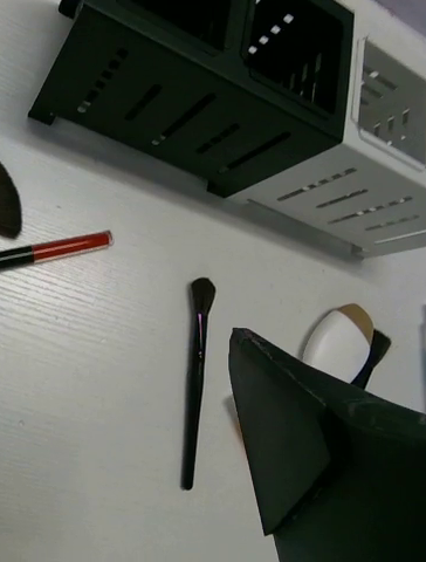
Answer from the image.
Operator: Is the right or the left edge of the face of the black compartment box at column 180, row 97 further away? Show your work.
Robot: Normal (right, down, forward): [-0.15, 0.95, -0.26]
Result: the left edge
